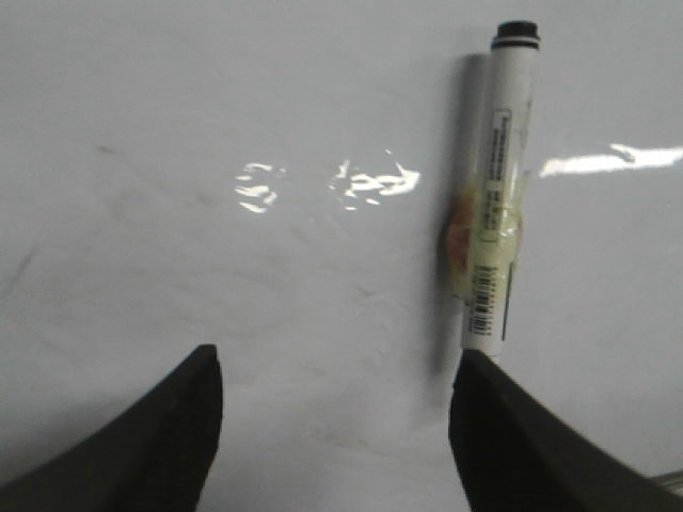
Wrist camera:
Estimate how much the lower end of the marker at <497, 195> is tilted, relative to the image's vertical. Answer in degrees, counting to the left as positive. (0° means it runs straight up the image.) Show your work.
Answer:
Ends: lower <481, 357>; upper <515, 21>
Result: 6
